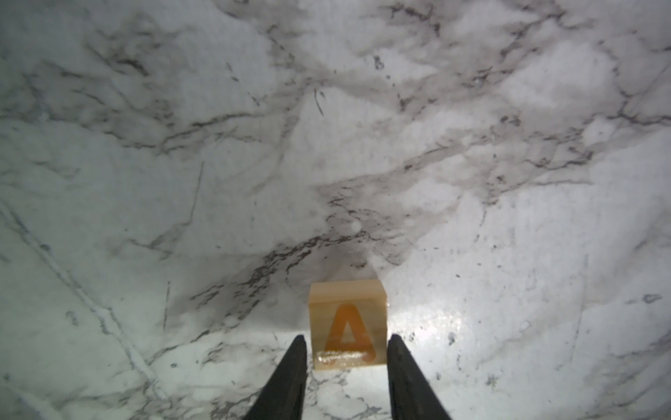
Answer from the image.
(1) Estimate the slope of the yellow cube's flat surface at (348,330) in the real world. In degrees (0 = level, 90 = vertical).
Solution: 2°
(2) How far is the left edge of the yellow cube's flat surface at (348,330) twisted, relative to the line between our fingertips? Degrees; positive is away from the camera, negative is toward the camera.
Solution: -3
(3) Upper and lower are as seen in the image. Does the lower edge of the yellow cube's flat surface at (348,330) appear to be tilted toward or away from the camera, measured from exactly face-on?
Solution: Away
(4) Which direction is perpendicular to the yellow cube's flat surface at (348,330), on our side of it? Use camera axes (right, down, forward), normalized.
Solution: (0.02, 0.15, -0.99)
